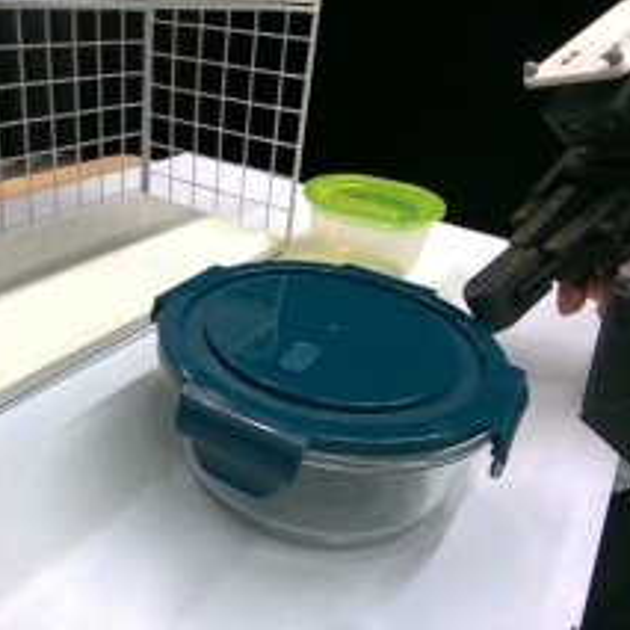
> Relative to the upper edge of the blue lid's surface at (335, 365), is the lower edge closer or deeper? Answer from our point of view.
closer
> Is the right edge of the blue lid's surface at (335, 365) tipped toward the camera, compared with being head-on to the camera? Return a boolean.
false
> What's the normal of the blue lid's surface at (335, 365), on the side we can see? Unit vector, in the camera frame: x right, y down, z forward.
(0.15, -0.87, -0.47)
